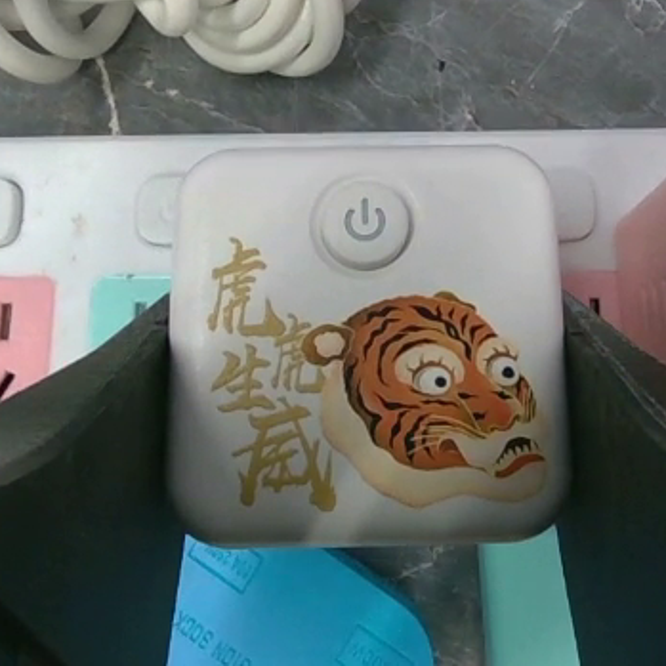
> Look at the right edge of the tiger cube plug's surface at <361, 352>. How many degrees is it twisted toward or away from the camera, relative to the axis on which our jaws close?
0 deg
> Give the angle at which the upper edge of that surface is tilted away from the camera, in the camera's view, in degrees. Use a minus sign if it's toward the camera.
2
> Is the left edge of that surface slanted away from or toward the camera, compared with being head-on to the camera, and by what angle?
2 deg away
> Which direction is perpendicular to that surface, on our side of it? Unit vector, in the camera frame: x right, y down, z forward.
[-0.06, -0.07, -1.00]
